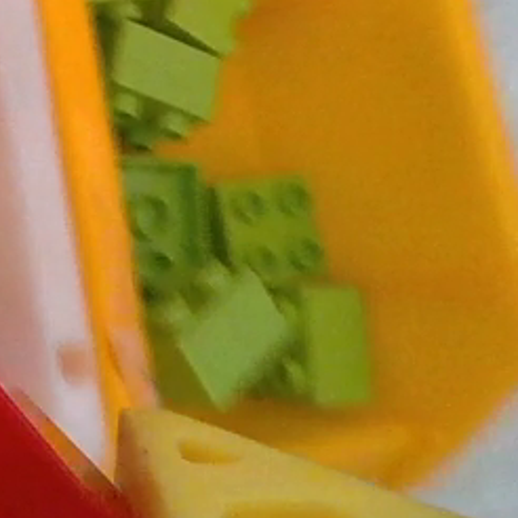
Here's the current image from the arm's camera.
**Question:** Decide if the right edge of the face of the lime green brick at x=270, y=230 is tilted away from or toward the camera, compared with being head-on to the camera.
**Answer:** Away

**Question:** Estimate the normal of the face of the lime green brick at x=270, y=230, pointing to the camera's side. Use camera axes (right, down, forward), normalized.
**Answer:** [0.61, -0.10, -0.79]

